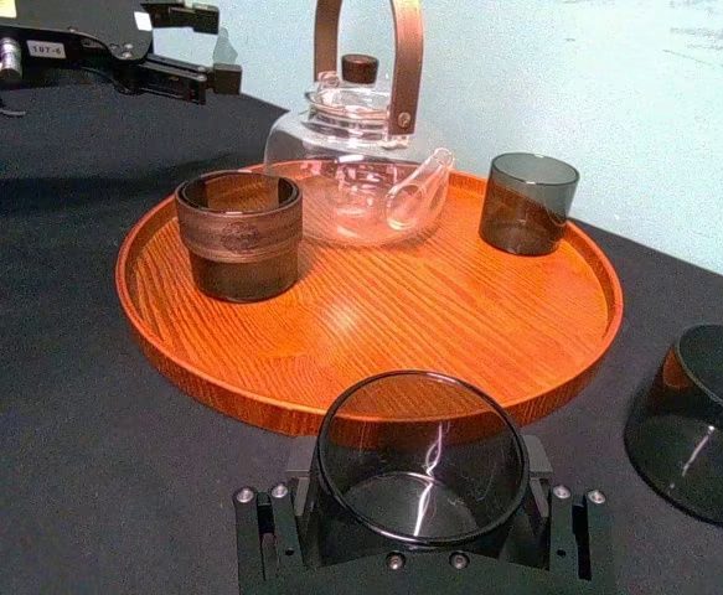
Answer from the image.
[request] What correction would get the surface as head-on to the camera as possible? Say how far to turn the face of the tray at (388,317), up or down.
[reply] Turn it 53 degrees down
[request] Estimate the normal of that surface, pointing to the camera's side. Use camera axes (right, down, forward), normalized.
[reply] x=0.04, y=-0.82, z=-0.56
